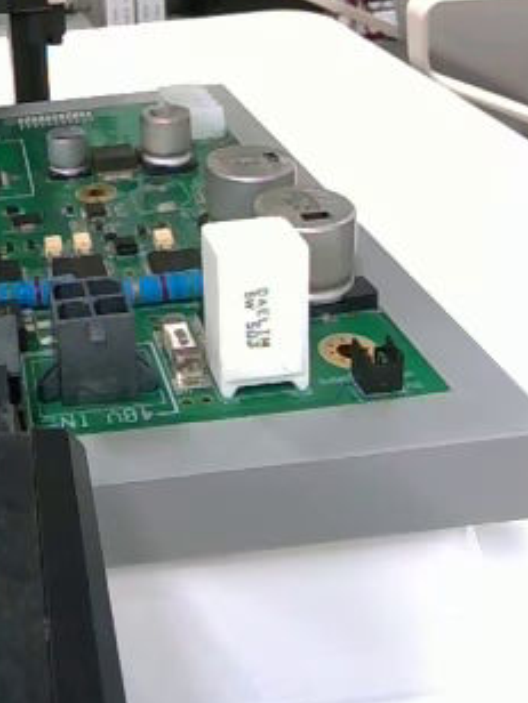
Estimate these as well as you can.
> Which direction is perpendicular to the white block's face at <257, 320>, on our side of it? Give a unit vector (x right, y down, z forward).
[0.24, 0.46, -0.85]
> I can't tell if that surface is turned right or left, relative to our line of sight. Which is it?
Right.
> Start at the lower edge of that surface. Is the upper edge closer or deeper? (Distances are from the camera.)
Closer.
